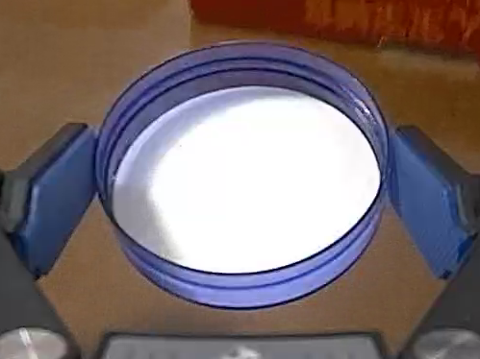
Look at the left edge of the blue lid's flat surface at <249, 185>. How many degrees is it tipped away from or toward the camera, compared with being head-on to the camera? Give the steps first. Normal (right, down, forward): (-0.09, -0.54, -0.83)
Result: 5 degrees away
